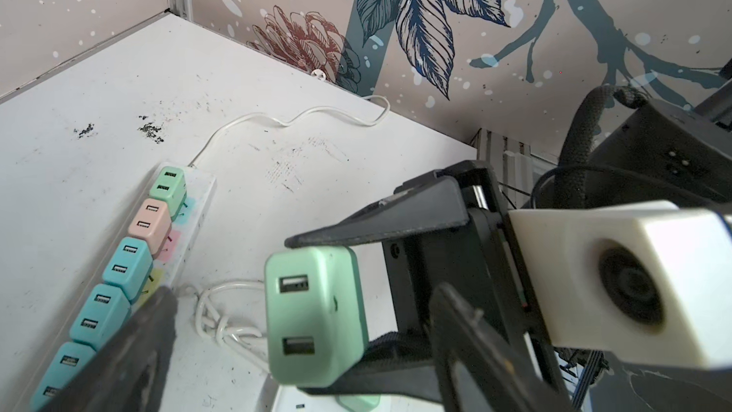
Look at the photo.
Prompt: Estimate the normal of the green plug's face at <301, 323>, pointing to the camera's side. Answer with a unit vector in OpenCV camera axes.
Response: (-0.10, 0.00, -0.99)

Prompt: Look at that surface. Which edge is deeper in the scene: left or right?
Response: left

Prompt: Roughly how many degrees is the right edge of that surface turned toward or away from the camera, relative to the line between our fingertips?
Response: 17° toward

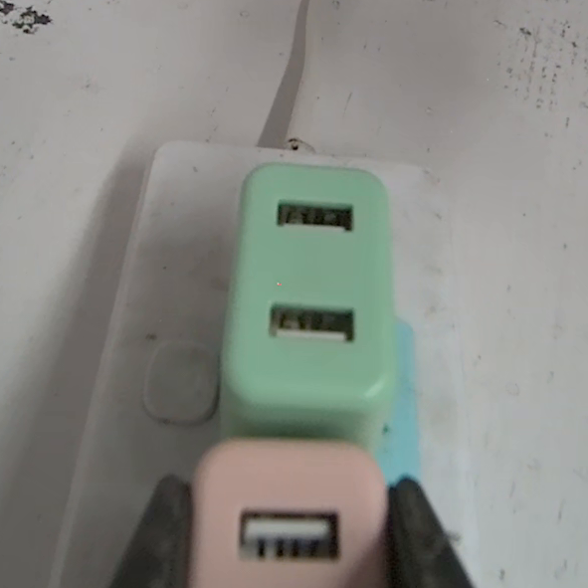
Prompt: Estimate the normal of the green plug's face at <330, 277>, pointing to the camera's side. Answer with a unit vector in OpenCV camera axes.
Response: (0.04, -0.46, -0.88)

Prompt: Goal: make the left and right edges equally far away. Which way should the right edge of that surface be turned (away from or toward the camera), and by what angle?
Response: turn it 5° toward the camera

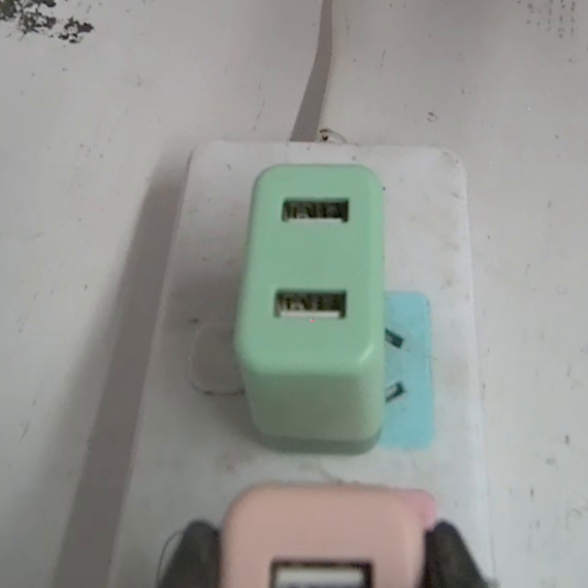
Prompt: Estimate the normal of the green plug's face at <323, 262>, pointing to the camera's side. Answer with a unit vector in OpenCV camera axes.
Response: (-0.06, -0.42, -0.91)

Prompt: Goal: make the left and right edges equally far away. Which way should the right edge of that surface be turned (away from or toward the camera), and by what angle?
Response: turn it 2° away from the camera

